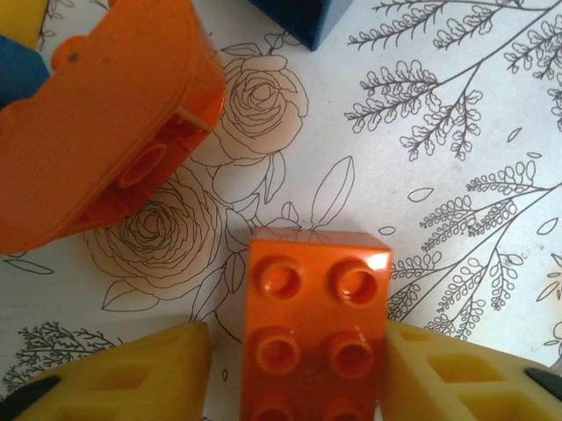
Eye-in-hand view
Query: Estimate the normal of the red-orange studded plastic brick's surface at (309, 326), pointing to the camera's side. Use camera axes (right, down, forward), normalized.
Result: x=0.03, y=0.14, z=-0.99
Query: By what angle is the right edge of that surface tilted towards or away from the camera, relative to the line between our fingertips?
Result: 3° away.
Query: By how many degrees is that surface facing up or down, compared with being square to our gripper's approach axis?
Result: 18° up.
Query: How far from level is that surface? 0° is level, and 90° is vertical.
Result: 3°.
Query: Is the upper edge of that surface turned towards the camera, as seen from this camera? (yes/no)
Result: Yes.
